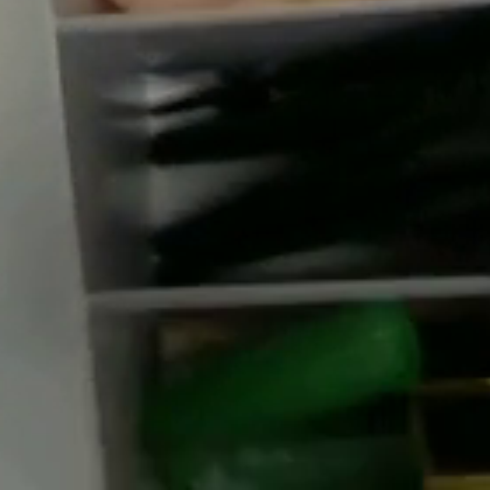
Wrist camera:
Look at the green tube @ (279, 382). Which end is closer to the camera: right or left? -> Right.
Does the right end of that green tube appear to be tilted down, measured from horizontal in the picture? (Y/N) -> N
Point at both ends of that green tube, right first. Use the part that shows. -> (417, 338) and (141, 427)
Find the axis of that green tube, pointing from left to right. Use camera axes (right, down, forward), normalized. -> [0.91, -0.30, -0.29]
